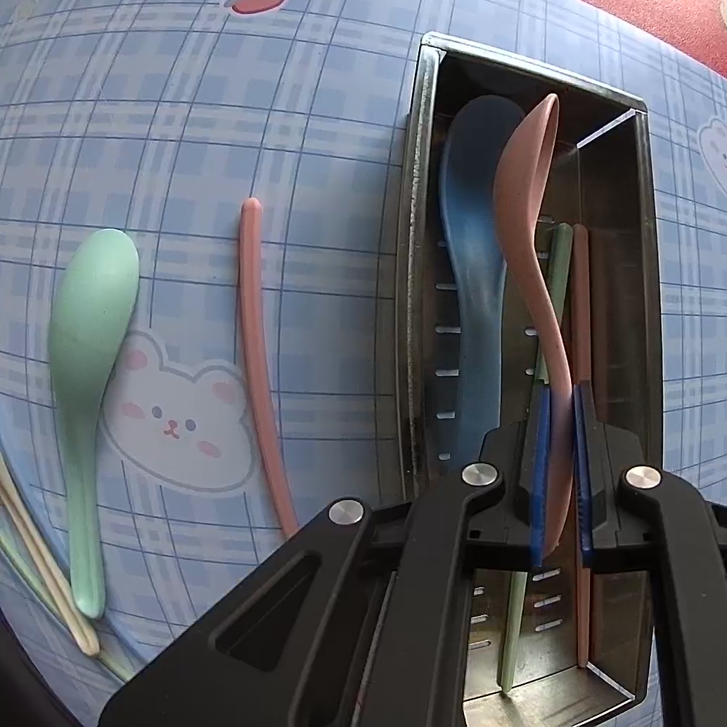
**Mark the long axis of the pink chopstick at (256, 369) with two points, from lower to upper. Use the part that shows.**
(293, 537) and (251, 197)

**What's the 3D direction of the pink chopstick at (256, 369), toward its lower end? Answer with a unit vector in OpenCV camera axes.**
[0.09, 0.99, 0.11]

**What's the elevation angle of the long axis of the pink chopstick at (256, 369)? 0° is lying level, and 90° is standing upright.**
2 deg

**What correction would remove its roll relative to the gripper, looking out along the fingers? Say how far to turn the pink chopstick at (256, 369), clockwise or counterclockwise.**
turn it clockwise by 5 deg

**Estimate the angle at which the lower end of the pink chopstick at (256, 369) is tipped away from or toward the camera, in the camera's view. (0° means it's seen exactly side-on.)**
away by 7 deg

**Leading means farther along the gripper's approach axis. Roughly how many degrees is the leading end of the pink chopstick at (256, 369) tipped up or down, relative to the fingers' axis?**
up by 72 deg

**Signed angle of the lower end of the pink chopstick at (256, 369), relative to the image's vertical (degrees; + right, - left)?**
7

